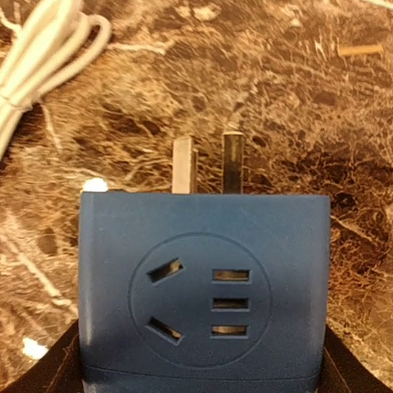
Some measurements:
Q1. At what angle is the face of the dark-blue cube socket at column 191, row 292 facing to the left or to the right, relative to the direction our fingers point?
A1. 3° left

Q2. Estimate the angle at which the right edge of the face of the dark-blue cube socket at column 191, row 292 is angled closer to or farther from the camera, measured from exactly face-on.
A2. 4° closer

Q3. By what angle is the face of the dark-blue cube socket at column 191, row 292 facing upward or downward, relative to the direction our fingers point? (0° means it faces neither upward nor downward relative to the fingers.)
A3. 33° up

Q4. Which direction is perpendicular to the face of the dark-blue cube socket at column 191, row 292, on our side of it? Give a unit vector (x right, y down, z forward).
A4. [-0.06, -0.03, -1.00]

